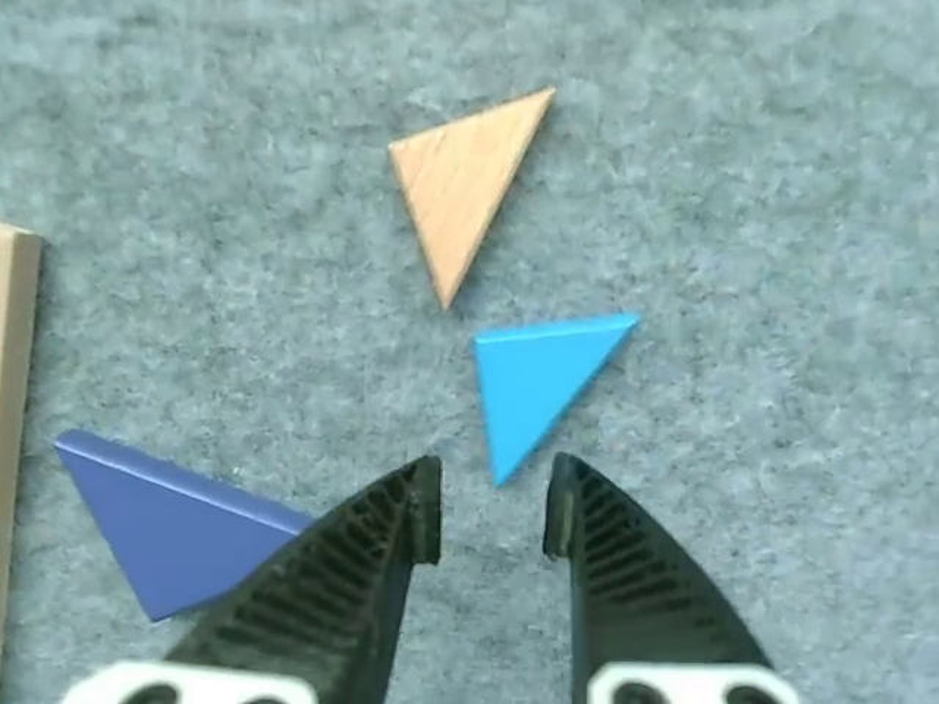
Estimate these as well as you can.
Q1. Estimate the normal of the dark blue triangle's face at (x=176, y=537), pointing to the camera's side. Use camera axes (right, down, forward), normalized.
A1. (-0.05, 0.18, -0.98)

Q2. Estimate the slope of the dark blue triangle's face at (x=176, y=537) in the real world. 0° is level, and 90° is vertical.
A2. 1°.

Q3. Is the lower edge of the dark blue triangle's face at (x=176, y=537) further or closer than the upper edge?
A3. Further.

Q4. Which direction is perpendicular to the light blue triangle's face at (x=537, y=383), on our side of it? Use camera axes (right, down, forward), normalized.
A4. (-0.07, 0.21, -0.97)

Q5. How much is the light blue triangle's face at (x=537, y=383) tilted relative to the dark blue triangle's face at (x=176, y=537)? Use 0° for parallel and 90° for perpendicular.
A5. 2°.

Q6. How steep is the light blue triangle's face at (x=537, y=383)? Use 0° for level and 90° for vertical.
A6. 2°.

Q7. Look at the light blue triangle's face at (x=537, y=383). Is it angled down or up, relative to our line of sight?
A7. Down.

